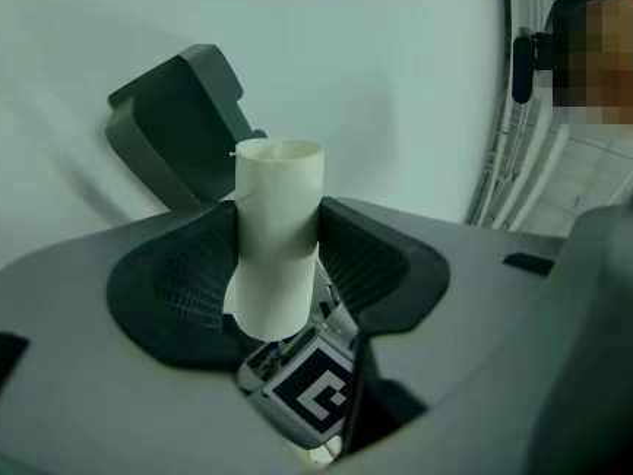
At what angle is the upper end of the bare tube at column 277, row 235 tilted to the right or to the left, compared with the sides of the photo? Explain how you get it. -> Ends: upper column 283, row 140; lower column 268, row 342
Result: To the right by 4 deg
